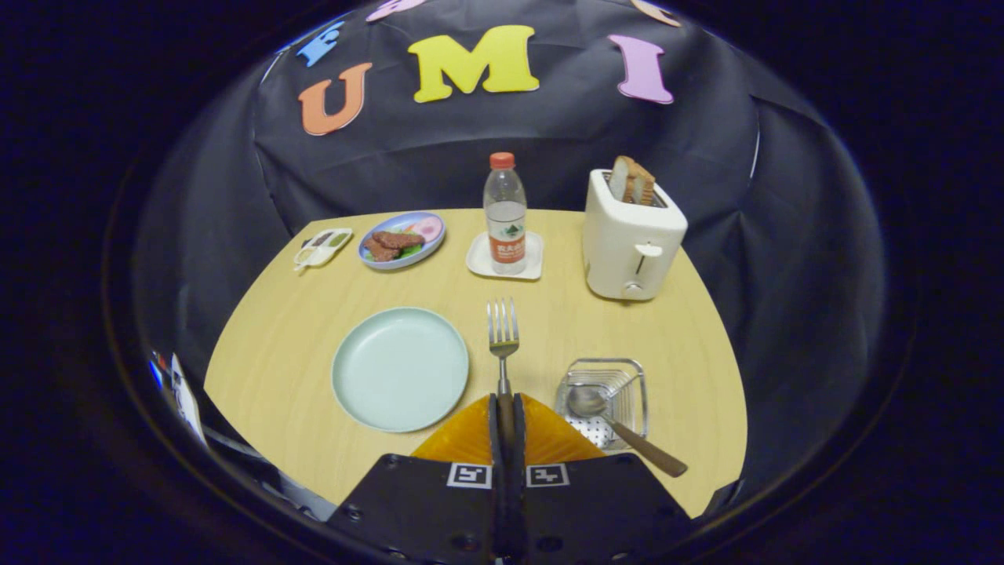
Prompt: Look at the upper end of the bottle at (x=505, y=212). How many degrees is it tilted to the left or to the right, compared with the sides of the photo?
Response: 4° to the left

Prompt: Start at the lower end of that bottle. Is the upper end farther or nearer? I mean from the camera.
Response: nearer

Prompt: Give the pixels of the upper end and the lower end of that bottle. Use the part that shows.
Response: (x=501, y=152) and (x=510, y=274)

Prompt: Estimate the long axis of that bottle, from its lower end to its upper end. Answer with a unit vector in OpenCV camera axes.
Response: [-0.07, -0.74, -0.67]

